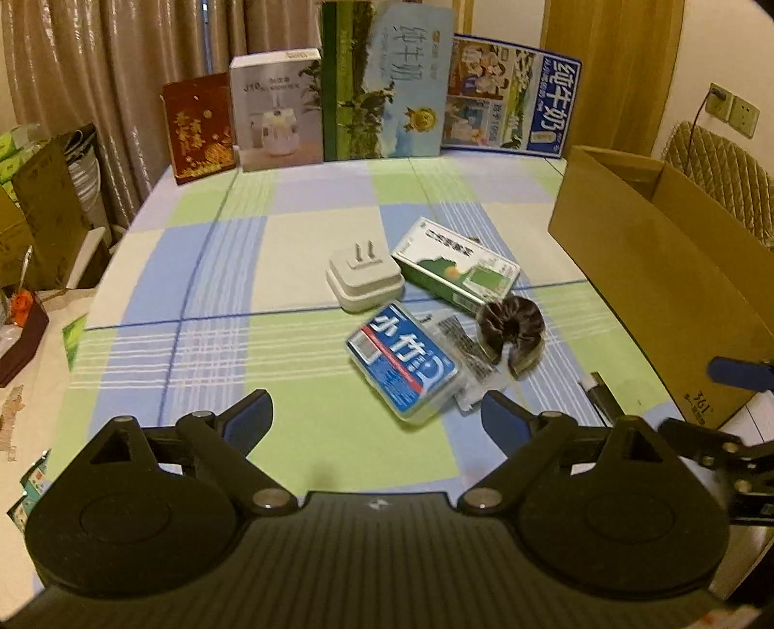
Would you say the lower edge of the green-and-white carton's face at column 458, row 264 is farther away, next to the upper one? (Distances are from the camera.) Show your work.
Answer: Normal (right, down, forward): x=-0.12, y=-0.42, z=-0.90
Result: no
